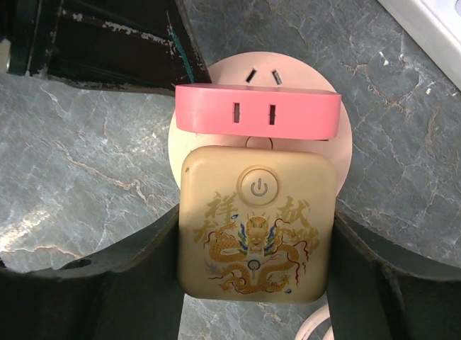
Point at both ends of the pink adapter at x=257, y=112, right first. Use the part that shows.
x=340, y=117 and x=175, y=107
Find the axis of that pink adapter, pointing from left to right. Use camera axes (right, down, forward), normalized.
(0.99, 0.07, -0.14)
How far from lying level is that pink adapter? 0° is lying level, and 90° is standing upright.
0°
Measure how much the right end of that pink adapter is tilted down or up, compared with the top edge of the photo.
down by 3°
